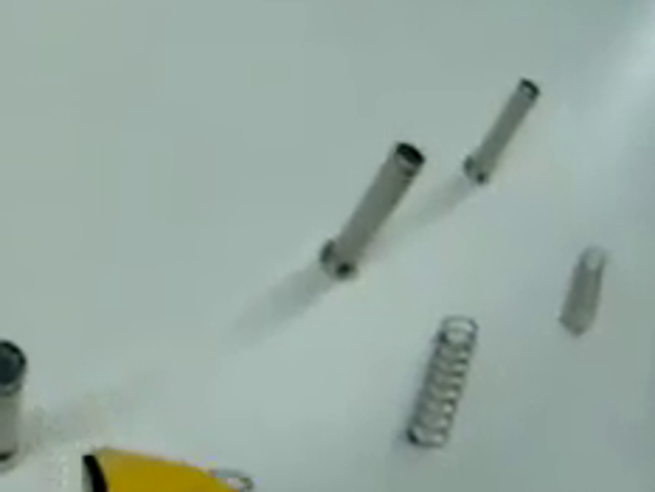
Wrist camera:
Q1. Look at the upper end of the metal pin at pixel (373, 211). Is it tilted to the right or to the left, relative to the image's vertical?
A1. To the right.

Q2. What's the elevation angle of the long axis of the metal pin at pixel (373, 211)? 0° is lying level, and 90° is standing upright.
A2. 90 degrees.

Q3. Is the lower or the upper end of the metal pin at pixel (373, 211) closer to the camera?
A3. The upper end.

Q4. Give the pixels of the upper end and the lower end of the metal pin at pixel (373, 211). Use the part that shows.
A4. (414, 147) and (328, 273)

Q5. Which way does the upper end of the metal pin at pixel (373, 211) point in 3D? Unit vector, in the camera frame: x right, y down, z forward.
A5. (0.42, -0.59, -0.69)

